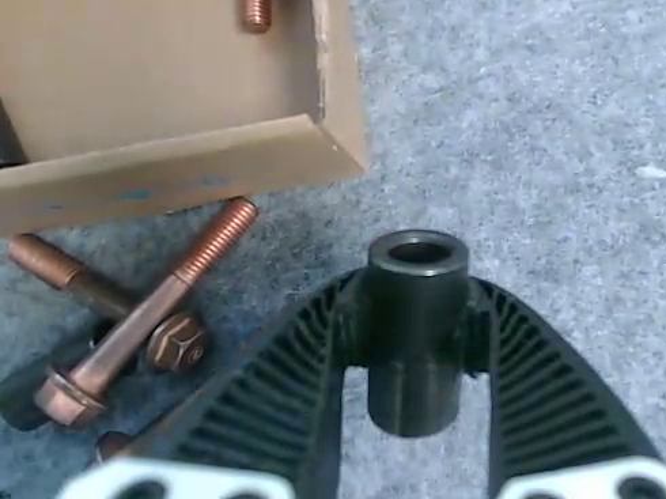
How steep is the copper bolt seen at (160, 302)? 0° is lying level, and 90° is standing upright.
22°.
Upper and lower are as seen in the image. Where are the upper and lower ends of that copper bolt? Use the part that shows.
(250, 202) and (54, 420)
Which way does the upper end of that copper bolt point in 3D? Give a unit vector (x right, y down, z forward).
[0.58, -0.76, 0.27]
